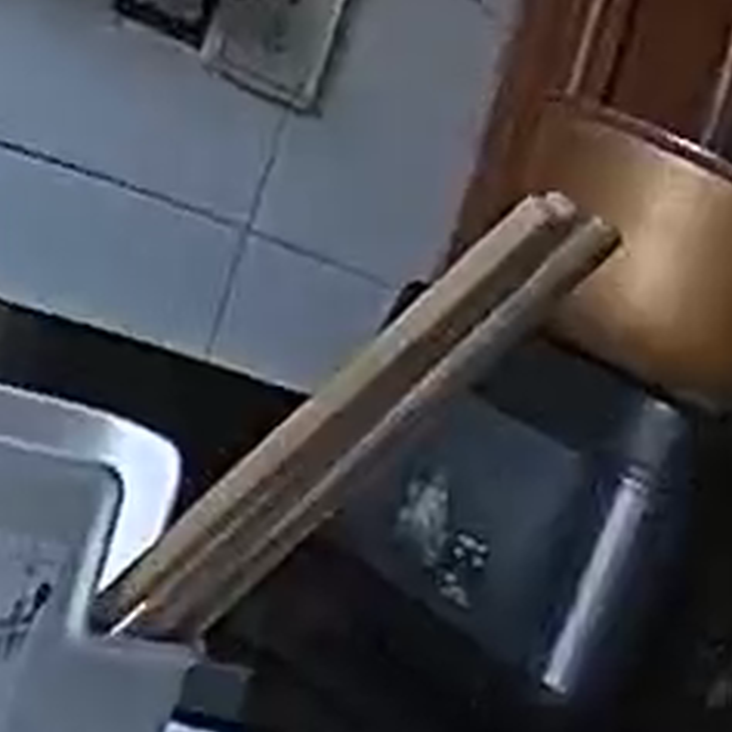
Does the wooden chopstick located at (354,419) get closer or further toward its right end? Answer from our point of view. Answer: closer
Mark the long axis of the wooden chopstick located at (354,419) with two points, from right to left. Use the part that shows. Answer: (590,201) and (115,642)
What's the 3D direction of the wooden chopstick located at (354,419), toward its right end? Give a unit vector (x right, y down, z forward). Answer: x=0.69, y=-0.66, z=-0.29
